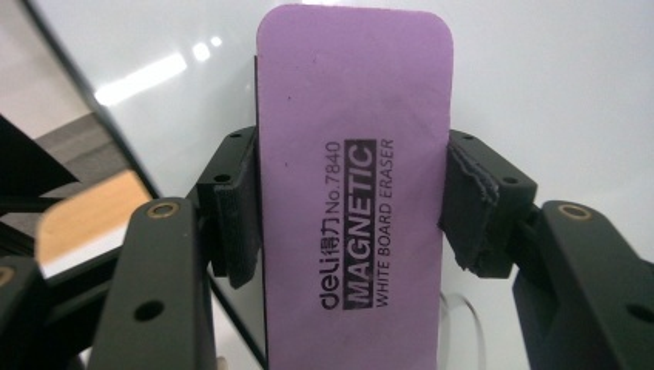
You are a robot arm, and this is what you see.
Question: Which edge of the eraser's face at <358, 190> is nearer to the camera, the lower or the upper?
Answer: Upper.

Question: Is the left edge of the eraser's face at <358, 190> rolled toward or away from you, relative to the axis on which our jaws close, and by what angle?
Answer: 8° toward.

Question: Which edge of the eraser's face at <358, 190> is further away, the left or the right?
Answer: Right.

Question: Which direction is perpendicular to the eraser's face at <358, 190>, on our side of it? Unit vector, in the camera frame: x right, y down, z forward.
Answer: (0.14, 0.15, -0.98)

